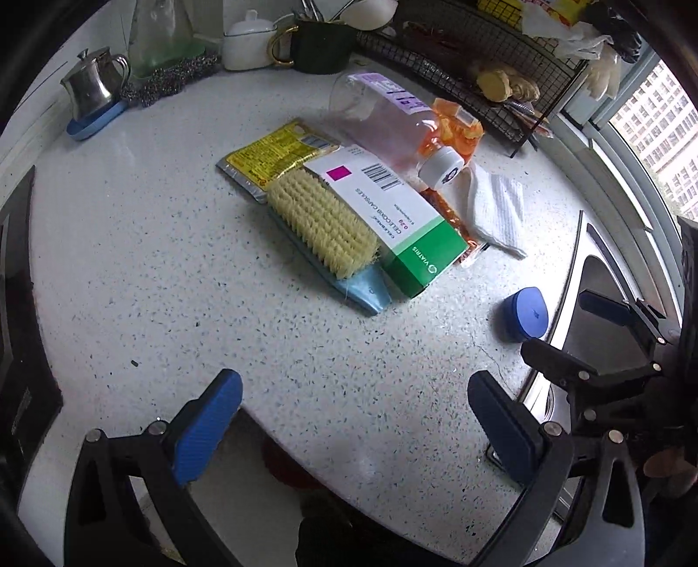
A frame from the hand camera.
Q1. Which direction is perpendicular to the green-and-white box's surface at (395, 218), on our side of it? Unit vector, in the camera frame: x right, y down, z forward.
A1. (0.18, -0.37, -0.91)

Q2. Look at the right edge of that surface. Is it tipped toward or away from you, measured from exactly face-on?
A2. away from me

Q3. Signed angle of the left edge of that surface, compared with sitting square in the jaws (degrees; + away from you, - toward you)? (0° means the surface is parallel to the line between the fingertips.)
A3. -10

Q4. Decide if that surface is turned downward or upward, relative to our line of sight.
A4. upward

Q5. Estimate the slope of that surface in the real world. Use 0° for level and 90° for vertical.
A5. 1°

